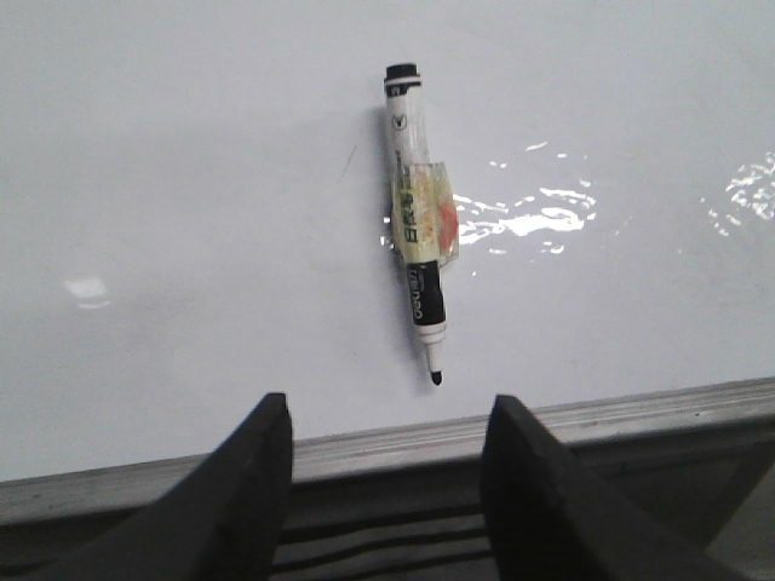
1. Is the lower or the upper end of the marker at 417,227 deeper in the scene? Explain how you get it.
Ends: upper 396,65; lower 437,384
Axis, lower to upper (right, down, forward): x=-0.14, y=-0.96, z=-0.24
Result: lower
